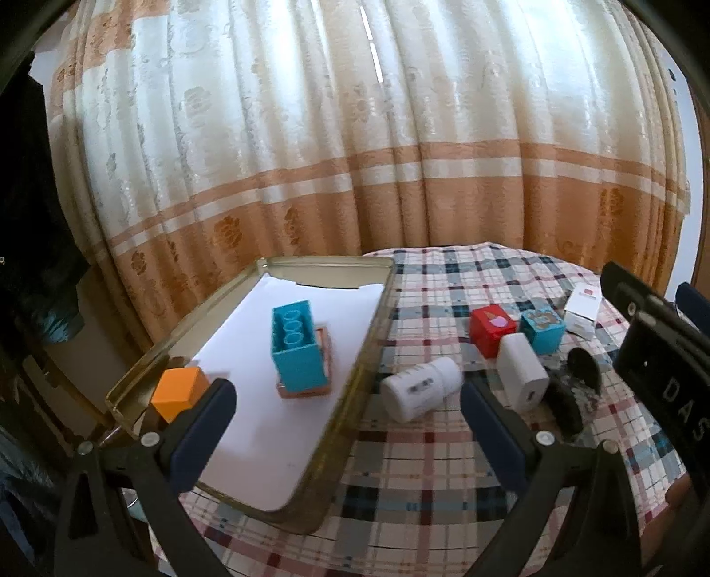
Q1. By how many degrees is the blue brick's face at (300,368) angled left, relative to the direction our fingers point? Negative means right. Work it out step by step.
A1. Normal (right, down, forward): (0.31, 0.37, -0.87)
Fingers: (-0.04, -0.21, 0.98)
Result: -16

